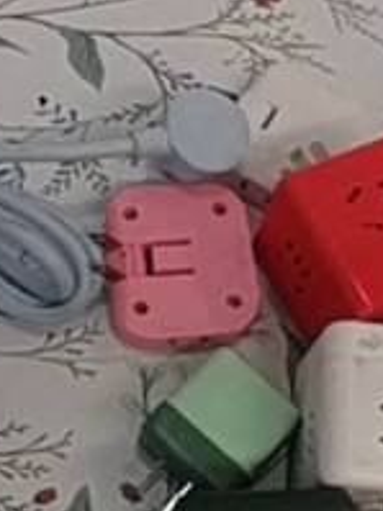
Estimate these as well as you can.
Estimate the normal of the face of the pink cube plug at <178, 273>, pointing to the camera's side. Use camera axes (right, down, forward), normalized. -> (0.11, -0.42, -0.90)
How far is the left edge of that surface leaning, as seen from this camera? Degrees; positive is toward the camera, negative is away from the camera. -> 6
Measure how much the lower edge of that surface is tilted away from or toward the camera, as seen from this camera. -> 24 degrees toward
